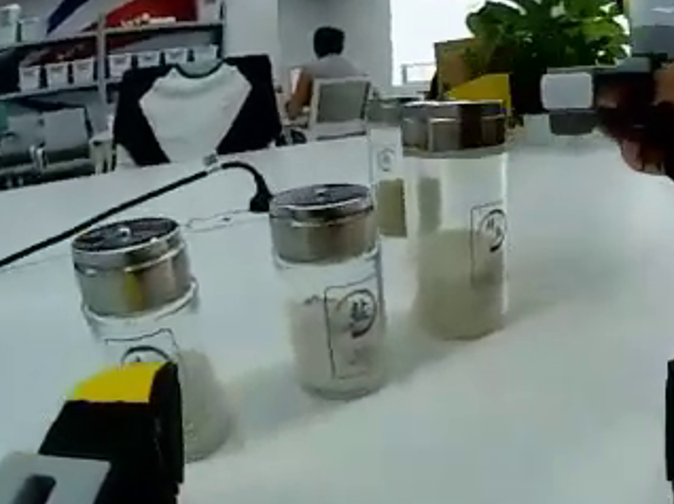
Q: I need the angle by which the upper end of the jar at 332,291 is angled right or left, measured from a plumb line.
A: 2 deg right.
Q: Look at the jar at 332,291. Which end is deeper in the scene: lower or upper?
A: Lower.
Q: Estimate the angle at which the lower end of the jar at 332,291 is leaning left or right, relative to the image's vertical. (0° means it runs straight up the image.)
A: 5 deg right.
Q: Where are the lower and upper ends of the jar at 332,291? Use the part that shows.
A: 343,398 and 325,184
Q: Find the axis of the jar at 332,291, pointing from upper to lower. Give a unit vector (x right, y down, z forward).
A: [0.06, 0.96, 0.26]
